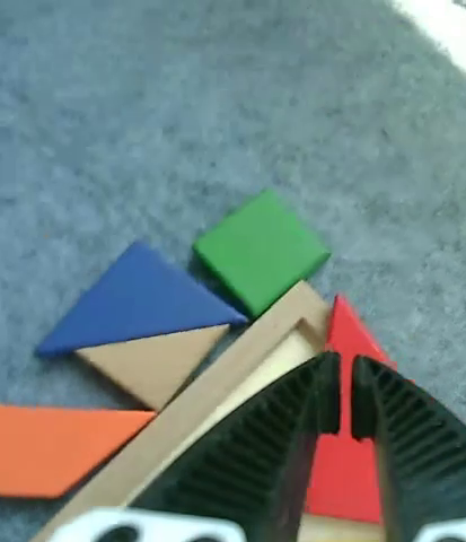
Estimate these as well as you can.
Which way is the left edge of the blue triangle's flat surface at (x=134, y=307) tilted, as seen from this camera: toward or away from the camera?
Away
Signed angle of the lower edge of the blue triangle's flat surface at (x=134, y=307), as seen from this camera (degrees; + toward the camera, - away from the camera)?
15
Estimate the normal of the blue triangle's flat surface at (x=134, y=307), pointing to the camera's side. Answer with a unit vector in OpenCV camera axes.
(-0.10, -0.31, -0.95)
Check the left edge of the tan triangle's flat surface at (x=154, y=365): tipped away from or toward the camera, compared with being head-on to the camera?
Away
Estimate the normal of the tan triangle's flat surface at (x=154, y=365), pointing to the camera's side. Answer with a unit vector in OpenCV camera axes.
(-0.11, -0.30, -0.95)
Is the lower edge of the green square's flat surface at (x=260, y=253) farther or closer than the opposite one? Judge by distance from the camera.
Closer
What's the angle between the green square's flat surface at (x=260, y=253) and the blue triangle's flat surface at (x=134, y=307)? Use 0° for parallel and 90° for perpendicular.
2°
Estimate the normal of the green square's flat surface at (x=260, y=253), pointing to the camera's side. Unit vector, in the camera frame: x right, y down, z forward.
(-0.12, -0.29, -0.95)
